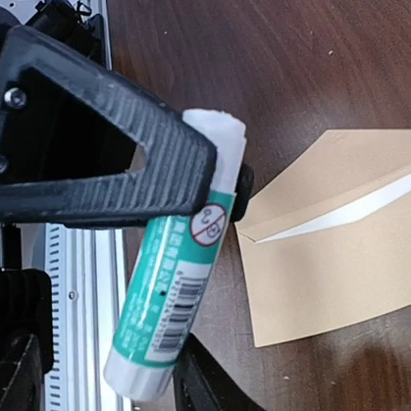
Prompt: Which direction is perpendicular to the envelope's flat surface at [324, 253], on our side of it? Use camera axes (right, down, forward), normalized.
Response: (-0.38, -0.28, -0.88)

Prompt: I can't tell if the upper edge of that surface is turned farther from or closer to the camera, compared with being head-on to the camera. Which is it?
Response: farther from the camera

